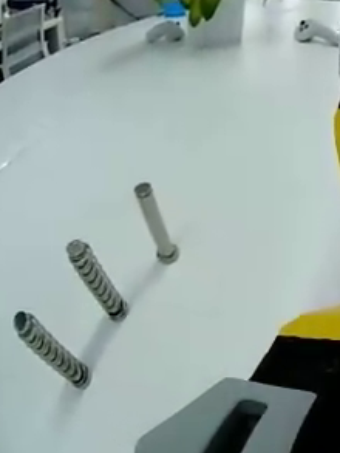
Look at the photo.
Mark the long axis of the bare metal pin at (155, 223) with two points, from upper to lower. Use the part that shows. (142, 183) and (172, 262)
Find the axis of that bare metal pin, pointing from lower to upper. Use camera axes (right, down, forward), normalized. x=-0.25, y=-0.71, z=-0.66
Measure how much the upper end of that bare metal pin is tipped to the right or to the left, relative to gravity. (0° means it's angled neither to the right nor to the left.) right by 1°
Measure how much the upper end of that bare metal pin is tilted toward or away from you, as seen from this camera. toward by 41°
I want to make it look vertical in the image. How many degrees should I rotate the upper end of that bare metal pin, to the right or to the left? turn it right by 21°
